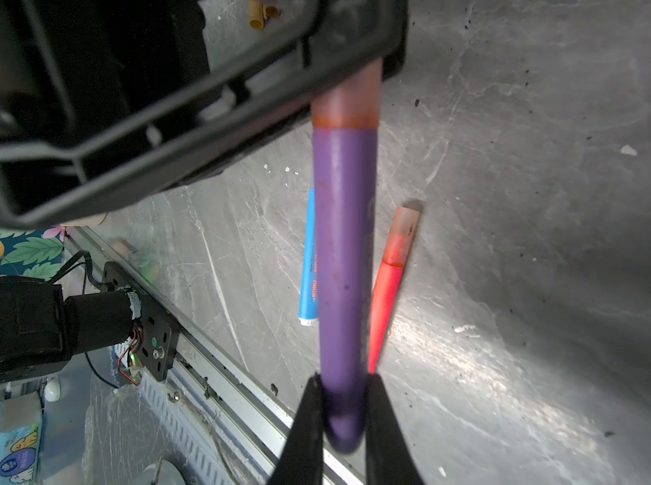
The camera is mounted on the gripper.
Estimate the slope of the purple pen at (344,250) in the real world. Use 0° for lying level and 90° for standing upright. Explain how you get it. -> Ends: lower (342,454); upper (347,60)
Axis, upper to lower (right, down, forward): x=0.01, y=0.95, z=0.31
Up: x=-0.56, y=-0.01, z=-0.83
Result: 16 degrees
